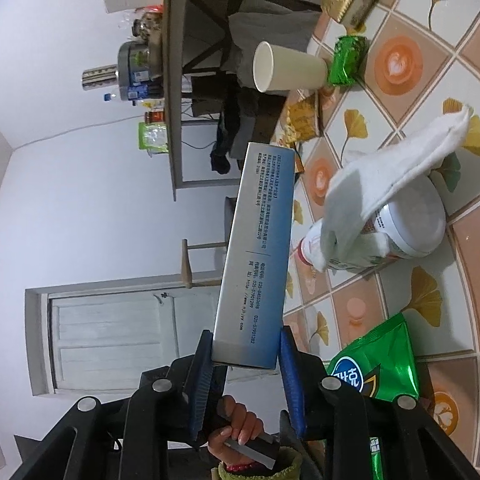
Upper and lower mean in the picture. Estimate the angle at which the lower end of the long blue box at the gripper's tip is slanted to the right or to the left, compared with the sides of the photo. 8 degrees left
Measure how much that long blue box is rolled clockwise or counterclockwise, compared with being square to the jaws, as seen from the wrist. 10 degrees CW
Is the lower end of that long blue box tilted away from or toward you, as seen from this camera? Toward
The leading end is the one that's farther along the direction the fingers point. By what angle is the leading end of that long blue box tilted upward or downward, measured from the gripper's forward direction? 57 degrees up
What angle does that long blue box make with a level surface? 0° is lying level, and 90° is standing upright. 16 degrees
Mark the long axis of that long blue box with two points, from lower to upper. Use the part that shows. x=241, y=367 and x=271, y=144
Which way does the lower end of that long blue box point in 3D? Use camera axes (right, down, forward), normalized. (-0.15, 0.89, -0.43)
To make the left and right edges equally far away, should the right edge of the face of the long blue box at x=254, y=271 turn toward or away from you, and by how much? Turn it 6 degrees toward me
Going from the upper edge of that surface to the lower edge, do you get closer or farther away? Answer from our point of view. Closer
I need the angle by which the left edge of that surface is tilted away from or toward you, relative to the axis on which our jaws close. 3 degrees toward
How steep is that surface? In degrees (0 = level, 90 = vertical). 83 degrees
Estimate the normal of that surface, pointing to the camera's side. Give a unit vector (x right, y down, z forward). (0.04, -0.42, -0.90)
